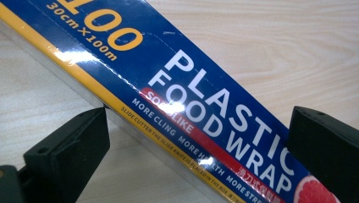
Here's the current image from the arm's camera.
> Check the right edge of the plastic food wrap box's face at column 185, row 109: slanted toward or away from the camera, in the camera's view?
away from the camera
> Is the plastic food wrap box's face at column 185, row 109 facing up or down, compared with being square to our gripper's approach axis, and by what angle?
33 deg up
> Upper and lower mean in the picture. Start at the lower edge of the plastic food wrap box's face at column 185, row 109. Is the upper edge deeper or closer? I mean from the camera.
deeper
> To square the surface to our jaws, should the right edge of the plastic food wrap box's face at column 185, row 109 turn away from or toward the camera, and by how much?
turn it 17 deg toward the camera
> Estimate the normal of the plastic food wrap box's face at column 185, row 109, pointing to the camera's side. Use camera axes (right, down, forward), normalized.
x=0.30, y=-0.26, z=-0.92
